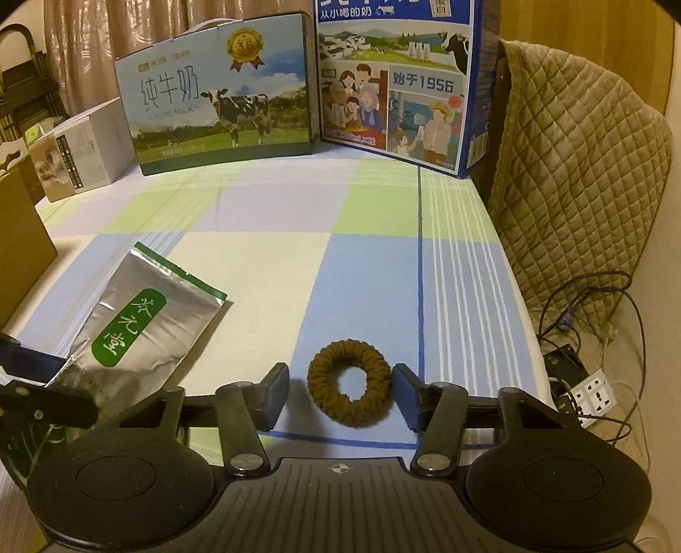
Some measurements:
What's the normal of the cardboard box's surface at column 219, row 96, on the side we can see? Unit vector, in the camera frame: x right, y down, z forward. (-0.01, 0.68, -0.73)
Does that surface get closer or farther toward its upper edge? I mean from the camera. Closer.
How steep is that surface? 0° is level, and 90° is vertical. 90°.
